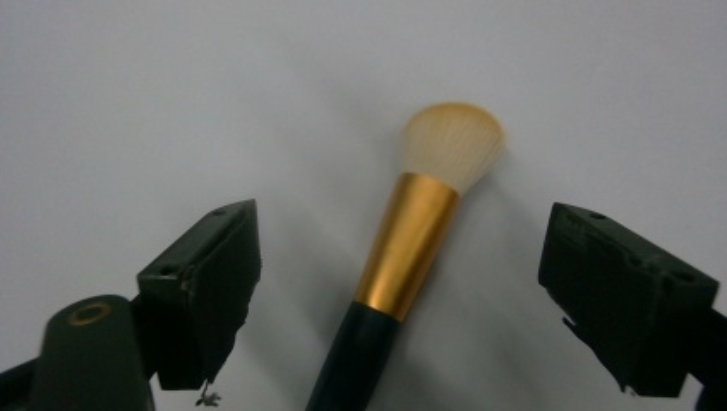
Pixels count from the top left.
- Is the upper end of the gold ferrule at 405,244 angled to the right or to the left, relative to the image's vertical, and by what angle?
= 21 degrees to the right
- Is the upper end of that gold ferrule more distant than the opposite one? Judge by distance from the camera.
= yes
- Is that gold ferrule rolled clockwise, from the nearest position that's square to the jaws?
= yes
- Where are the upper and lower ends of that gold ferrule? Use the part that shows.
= 432,178 and 379,312
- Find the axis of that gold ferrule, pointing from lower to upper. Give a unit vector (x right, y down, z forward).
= x=0.39, y=-0.89, z=0.23
